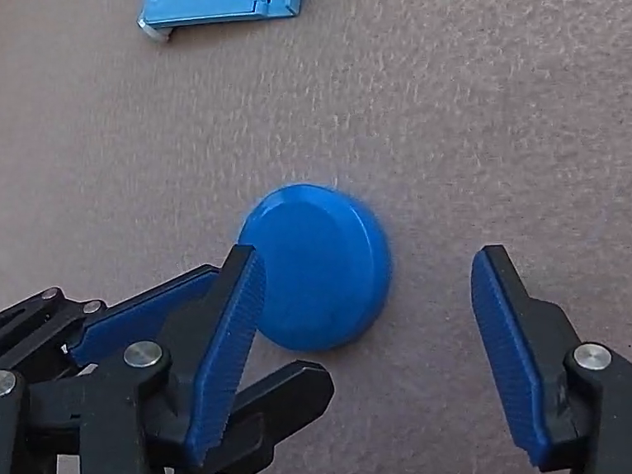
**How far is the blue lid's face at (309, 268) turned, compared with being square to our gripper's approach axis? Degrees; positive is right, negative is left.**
-29

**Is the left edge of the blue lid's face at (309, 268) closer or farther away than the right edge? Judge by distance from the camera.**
farther away

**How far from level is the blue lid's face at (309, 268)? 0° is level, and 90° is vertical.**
1°

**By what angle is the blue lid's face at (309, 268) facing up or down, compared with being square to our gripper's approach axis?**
up by 29°

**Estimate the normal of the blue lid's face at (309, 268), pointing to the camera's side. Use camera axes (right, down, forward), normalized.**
x=-0.52, y=-0.04, z=-0.85

